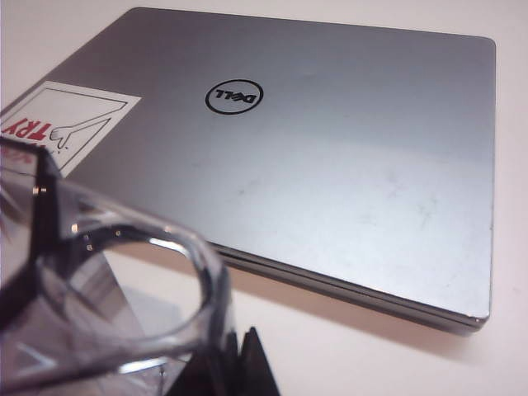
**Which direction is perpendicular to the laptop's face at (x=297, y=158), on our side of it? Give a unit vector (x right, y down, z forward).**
(-0.10, -0.64, -0.76)

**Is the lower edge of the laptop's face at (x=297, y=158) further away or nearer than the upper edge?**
nearer

